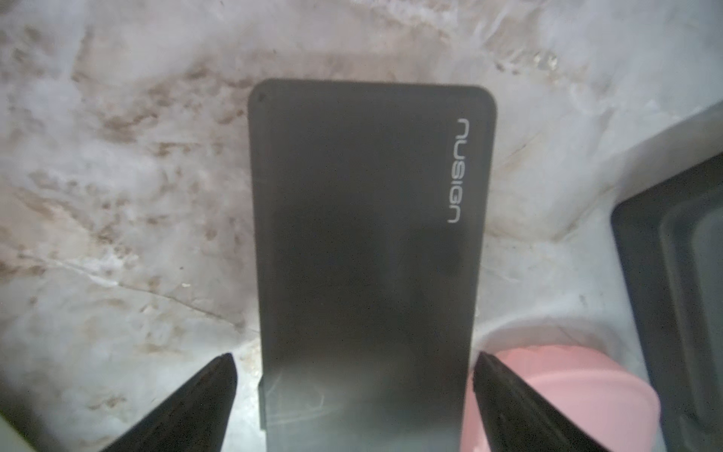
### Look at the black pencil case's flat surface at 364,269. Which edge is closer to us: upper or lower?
upper

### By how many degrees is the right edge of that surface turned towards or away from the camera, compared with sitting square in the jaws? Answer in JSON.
{"direction": "away", "degrees": 3}

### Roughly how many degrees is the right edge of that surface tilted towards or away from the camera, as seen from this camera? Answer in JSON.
{"direction": "away", "degrees": 5}

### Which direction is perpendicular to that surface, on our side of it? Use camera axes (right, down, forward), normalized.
[0.07, 0.20, -0.98]

